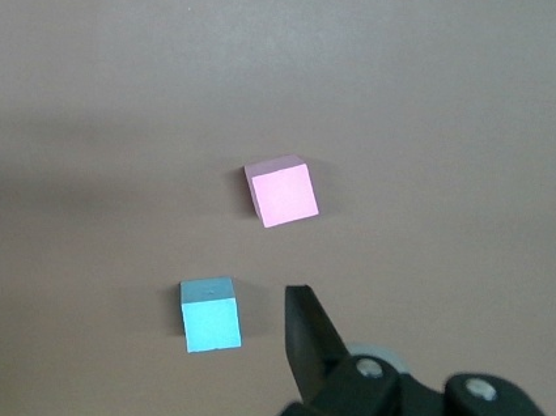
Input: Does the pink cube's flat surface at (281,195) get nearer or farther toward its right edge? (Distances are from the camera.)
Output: Farther.
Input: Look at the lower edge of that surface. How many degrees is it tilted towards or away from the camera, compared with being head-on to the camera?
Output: Away by 14 degrees.
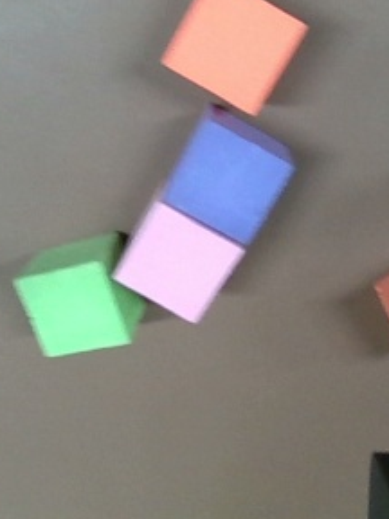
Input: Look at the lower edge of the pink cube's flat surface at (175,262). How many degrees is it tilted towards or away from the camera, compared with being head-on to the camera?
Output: Away by 21 degrees.
